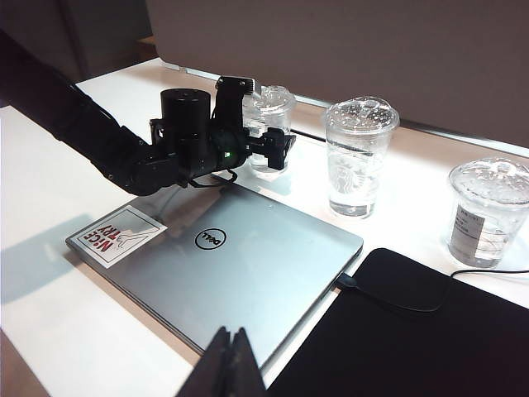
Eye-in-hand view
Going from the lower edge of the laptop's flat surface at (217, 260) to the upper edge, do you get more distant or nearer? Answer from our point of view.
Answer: more distant
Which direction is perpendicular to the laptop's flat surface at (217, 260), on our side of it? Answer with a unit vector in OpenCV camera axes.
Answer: (-0.06, -0.81, -0.59)
